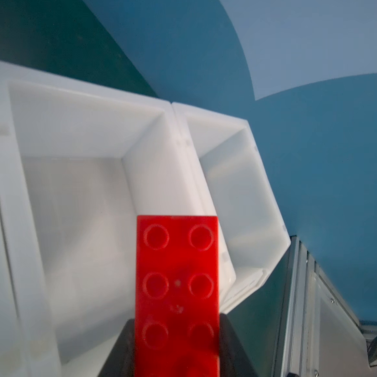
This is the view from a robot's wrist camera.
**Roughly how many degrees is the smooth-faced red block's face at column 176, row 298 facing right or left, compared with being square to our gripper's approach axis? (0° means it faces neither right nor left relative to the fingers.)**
1 deg left

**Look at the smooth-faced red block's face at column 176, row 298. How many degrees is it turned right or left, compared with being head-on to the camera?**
1 deg right

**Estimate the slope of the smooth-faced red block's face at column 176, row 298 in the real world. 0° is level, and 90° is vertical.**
39 deg

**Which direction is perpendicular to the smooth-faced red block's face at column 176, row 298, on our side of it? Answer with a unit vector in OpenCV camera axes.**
x=0.08, y=-0.18, z=-0.98

